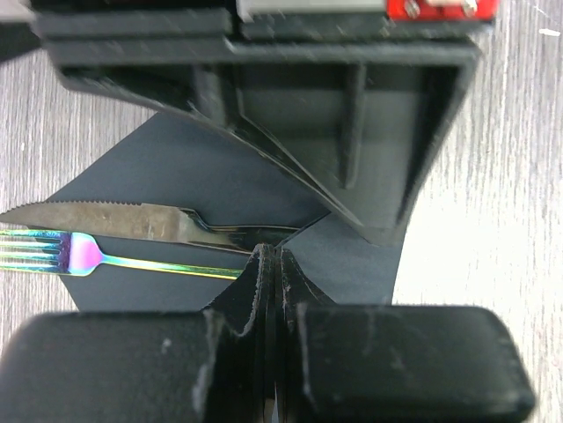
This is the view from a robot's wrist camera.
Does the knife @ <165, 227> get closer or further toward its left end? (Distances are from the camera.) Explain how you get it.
Ends: left <1, 207>; right <295, 243>
Axis, right to left (right, down, forward): x=-0.98, y=-0.11, z=0.13
Result: Further.
